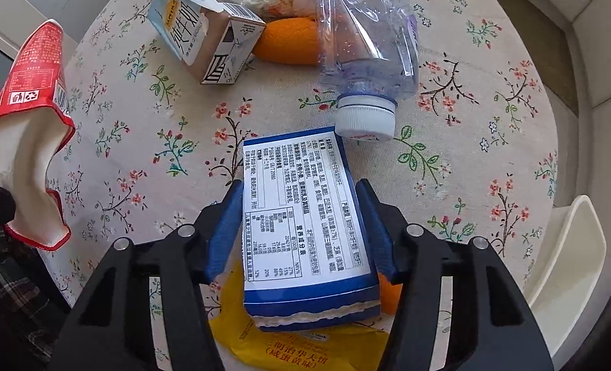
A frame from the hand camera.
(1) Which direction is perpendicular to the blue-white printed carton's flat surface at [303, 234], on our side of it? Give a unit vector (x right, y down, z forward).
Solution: (-0.13, -0.49, -0.86)
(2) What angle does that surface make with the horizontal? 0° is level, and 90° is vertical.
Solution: 29 degrees
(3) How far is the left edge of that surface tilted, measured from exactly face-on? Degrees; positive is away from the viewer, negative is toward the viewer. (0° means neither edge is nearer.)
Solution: 8
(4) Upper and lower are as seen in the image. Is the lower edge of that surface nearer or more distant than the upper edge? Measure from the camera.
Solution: nearer
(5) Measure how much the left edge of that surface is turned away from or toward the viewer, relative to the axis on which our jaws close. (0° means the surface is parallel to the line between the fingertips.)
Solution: away from the viewer by 9 degrees
